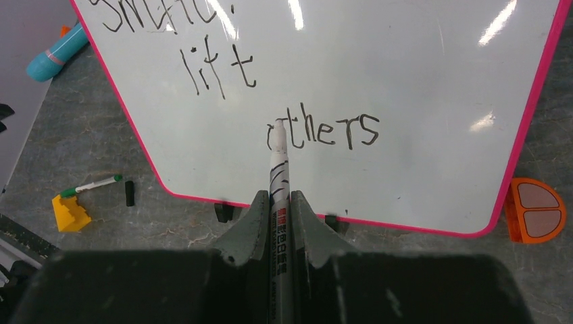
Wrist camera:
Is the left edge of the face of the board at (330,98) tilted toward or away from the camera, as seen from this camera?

Away

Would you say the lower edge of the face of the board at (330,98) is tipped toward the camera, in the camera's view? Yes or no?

No

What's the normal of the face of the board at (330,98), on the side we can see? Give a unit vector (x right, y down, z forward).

(-0.35, 0.56, -0.75)

